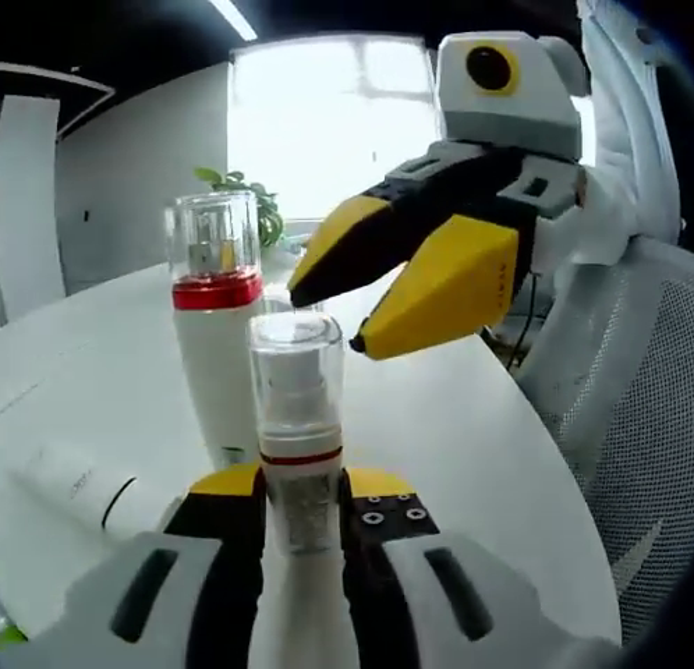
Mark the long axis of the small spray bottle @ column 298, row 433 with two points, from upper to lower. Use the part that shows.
column 292, row 310 and column 306, row 554
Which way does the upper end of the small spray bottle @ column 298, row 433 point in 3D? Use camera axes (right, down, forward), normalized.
(0.01, -0.95, -0.31)
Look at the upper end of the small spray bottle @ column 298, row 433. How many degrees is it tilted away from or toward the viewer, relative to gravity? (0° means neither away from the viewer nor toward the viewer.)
Away by 4°.
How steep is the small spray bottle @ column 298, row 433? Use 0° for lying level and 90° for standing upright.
86°.
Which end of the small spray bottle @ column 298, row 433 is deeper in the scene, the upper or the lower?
Lower.
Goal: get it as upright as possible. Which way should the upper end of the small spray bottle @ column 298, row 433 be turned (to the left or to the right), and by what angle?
Turn it right by 1°.
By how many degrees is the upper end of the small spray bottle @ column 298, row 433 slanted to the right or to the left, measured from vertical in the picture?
Left by 3°.
